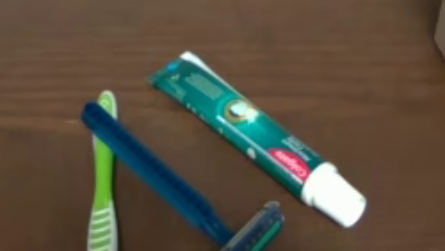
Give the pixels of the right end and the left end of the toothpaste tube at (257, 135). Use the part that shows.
(360, 216) and (164, 61)
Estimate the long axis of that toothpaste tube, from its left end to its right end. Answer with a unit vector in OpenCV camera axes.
(0.66, 0.52, -0.54)
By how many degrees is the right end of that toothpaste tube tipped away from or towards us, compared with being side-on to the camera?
31 deg towards.
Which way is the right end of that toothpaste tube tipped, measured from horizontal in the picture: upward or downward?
Down.
